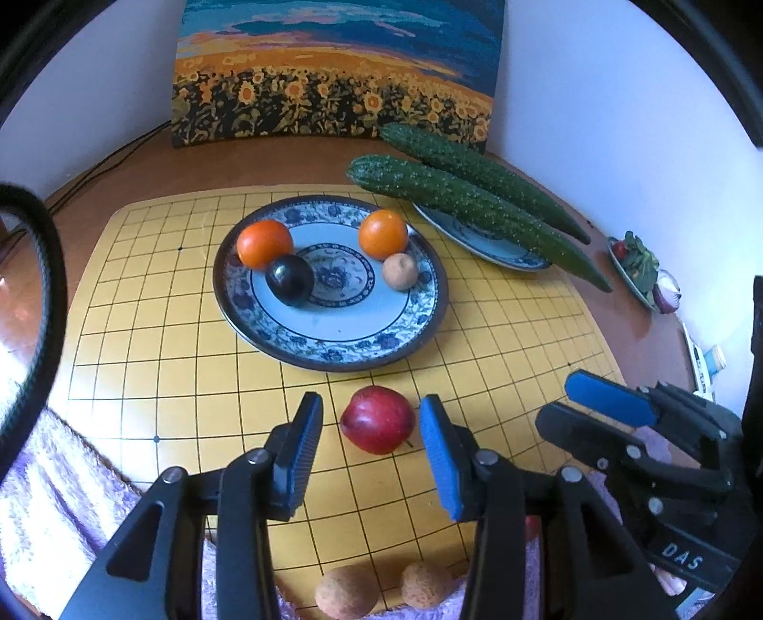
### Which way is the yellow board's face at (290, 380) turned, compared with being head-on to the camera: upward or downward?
up

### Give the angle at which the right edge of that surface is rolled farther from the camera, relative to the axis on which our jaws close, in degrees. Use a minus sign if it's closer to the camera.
12

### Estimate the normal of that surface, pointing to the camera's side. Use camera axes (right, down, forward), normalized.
[0.25, -0.59, -0.77]

